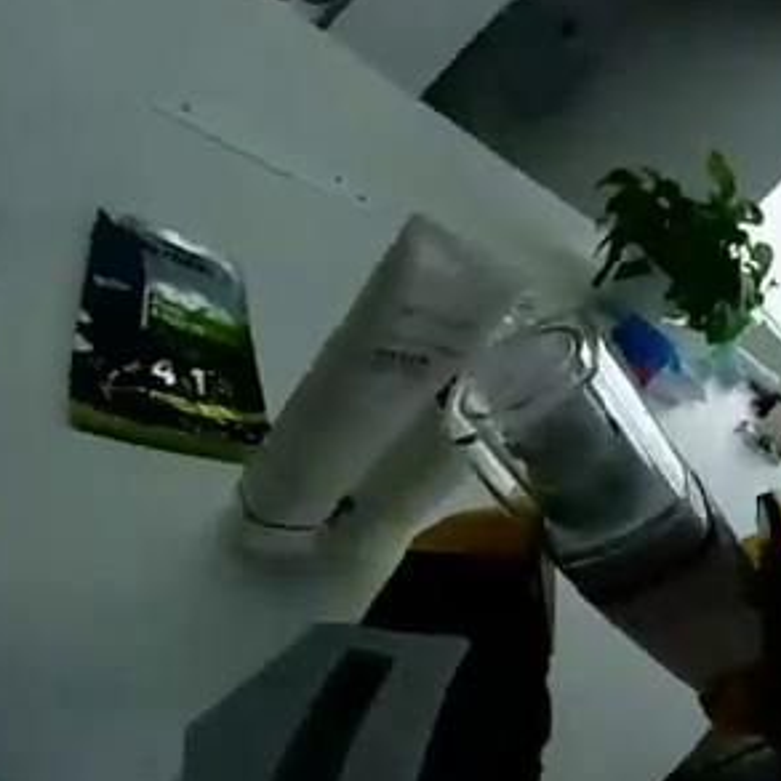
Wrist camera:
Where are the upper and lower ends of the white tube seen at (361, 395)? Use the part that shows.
(482, 246) and (252, 549)
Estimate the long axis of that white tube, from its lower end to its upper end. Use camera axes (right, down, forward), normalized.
x=0.54, y=-0.65, z=-0.53
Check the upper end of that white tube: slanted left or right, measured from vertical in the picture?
right
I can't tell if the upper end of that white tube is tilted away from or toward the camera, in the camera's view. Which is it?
toward
